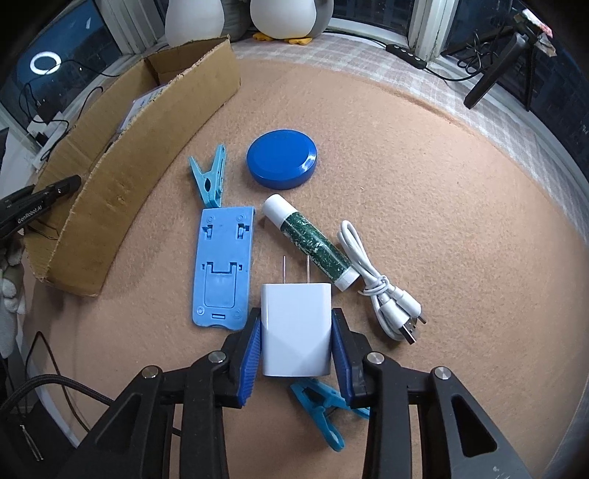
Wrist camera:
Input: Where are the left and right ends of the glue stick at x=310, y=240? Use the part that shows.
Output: x=267, y=199 and x=353, y=282
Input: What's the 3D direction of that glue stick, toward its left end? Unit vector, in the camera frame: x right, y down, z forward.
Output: (-0.68, -0.68, 0.28)
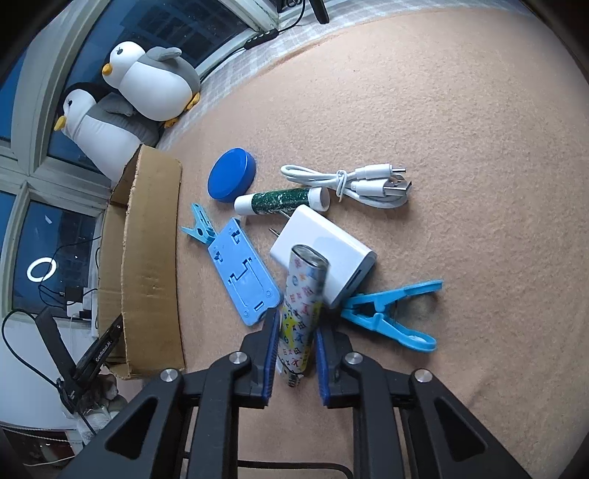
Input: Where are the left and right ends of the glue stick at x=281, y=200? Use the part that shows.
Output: x=234, y=207 and x=329, y=196
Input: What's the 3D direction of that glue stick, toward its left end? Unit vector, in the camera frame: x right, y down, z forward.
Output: (-0.84, 0.00, 0.54)
